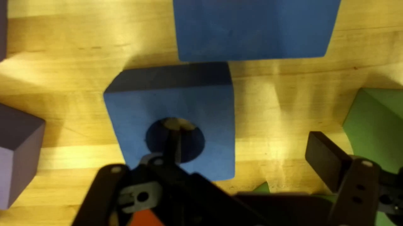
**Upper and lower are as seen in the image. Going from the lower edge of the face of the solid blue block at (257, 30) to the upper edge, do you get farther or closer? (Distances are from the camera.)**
Closer

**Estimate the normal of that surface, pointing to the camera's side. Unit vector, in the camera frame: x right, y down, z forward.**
(-0.05, 0.52, -0.85)

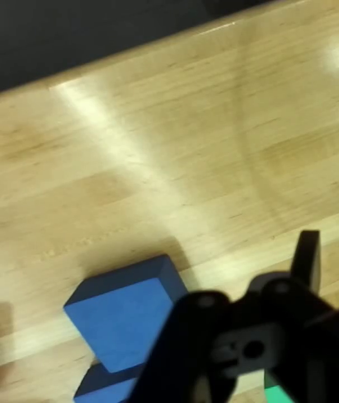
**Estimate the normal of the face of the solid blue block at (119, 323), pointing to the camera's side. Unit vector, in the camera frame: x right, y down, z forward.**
(-0.21, 0.37, -0.91)

